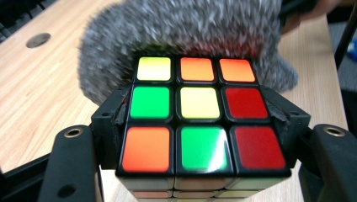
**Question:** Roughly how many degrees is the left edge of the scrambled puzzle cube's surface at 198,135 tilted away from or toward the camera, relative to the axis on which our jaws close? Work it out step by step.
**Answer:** Normal (right, down, forward): [0.04, -0.63, -0.78]
Line between the fingertips: [1.00, 0.00, 0.00]
Result: 2 deg toward

